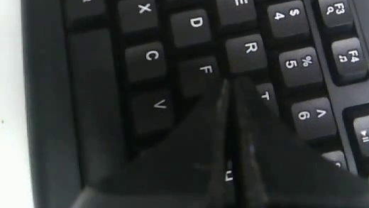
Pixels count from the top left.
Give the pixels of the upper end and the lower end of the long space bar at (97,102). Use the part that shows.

(88,31) and (106,179)

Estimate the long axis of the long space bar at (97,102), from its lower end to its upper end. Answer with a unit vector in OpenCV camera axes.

(-0.19, -0.98, 0.01)

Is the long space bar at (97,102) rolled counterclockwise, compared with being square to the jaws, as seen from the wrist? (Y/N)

Y

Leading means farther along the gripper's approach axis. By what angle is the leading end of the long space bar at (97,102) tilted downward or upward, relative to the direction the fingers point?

upward by 57 deg

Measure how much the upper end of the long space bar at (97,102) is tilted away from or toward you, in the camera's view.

away from me by 3 deg

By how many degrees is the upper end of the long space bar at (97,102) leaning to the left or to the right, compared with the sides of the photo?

to the left by 7 deg

